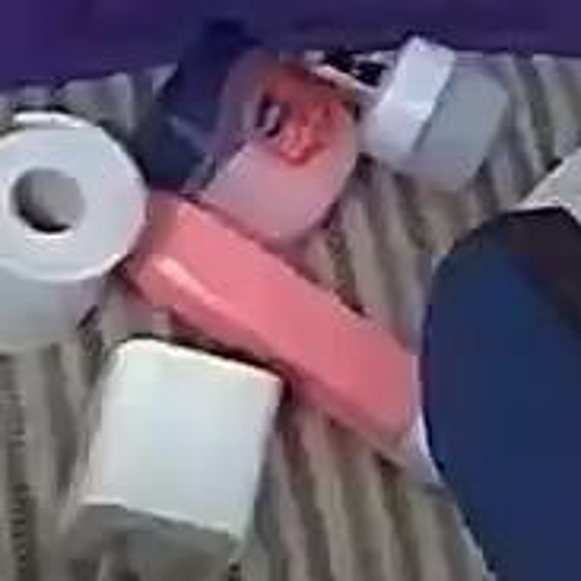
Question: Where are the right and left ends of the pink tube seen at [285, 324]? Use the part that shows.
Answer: [433, 425] and [138, 222]

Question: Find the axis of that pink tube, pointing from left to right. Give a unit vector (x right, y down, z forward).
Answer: (0.82, 0.57, 0.03)

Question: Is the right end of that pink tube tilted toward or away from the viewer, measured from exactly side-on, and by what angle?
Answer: away by 2°

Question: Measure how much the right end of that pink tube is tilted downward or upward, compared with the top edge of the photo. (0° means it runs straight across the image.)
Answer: down by 35°

